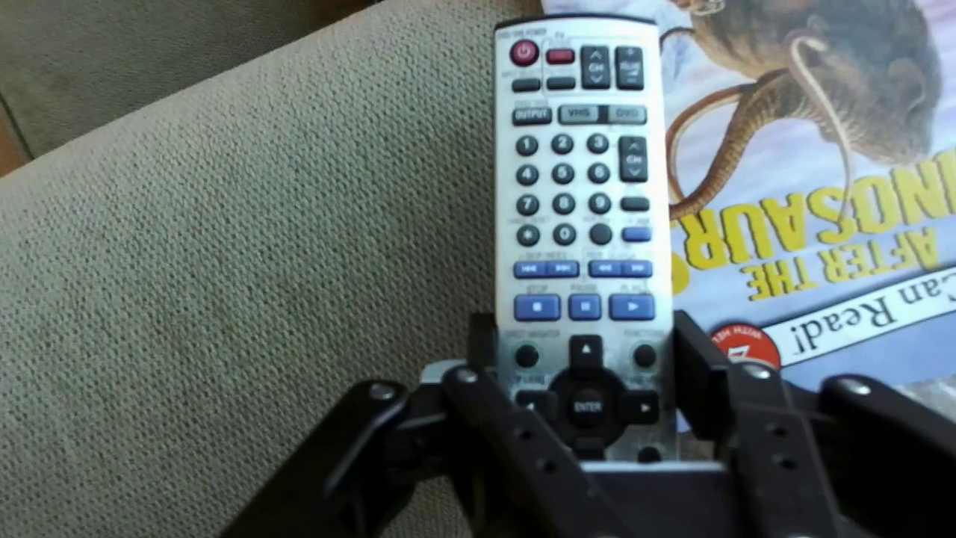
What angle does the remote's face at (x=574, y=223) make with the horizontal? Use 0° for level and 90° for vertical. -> 3 deg
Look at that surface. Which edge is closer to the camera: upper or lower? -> lower
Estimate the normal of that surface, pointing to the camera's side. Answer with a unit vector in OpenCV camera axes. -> [-0.02, -0.13, -0.99]
